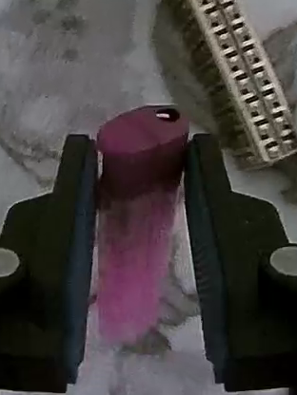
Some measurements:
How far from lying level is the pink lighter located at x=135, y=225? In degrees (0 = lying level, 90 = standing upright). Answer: 36°
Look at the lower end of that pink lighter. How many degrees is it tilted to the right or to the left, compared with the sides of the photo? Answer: 5° left
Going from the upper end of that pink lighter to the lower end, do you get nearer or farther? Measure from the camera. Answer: farther
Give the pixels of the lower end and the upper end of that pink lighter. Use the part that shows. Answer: x=125, y=344 and x=145, y=104
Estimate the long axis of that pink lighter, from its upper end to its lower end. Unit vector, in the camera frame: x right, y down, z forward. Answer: [-0.07, 0.82, 0.57]
